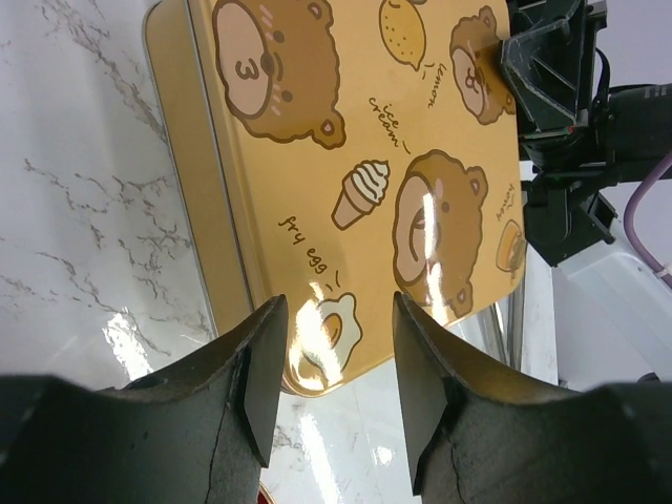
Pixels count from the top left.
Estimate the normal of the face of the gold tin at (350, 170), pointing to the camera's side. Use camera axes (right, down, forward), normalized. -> [0.58, 0.08, -0.81]
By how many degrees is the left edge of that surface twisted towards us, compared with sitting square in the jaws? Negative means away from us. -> 37
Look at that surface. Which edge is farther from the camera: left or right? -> right
